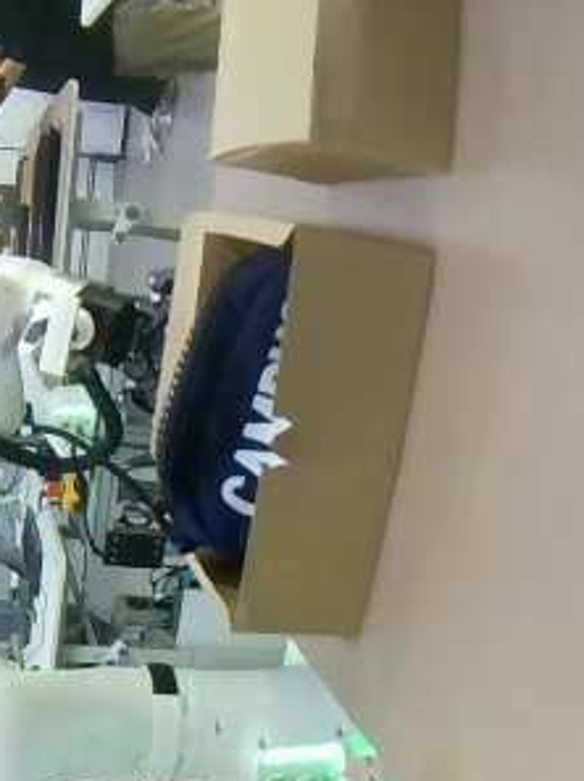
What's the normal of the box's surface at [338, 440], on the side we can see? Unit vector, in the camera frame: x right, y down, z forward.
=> [0.33, 0.22, -0.92]
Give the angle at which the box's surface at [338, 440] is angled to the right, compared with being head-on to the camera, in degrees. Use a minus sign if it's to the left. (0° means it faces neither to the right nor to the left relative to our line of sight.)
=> 23
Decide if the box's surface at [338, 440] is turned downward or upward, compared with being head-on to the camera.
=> down
